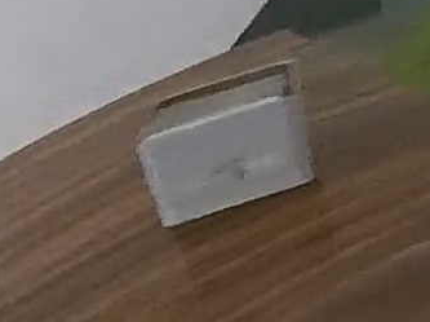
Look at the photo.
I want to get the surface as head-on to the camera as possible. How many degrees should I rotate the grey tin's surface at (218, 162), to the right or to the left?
turn it 4 degrees right
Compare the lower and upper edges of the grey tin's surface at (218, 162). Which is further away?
lower
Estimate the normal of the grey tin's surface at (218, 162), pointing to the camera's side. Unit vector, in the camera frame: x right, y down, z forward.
(-0.07, 0.37, -0.93)
